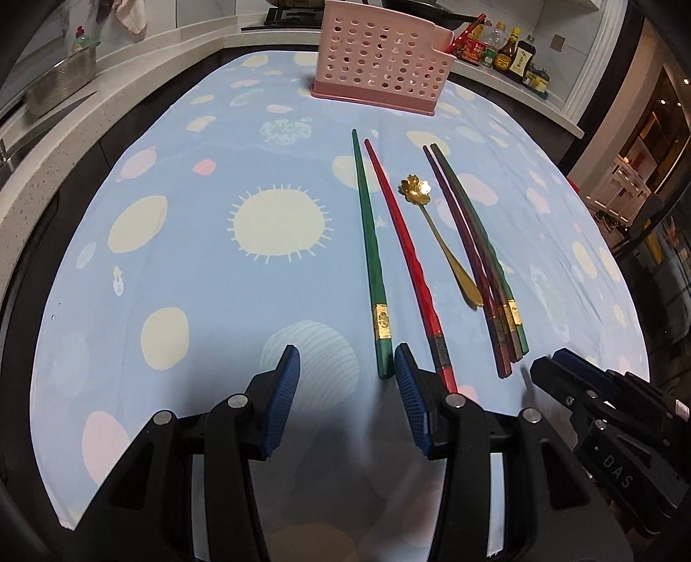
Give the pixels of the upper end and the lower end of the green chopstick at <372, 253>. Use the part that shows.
<353, 129> and <387, 378>

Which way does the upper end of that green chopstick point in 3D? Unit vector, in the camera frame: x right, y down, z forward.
[-0.05, -0.85, 0.52]

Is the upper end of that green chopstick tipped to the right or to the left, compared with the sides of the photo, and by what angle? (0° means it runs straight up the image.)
8 deg to the left

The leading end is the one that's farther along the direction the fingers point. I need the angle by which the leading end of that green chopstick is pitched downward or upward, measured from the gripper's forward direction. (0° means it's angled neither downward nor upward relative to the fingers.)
43 deg upward

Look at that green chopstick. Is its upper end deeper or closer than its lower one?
deeper

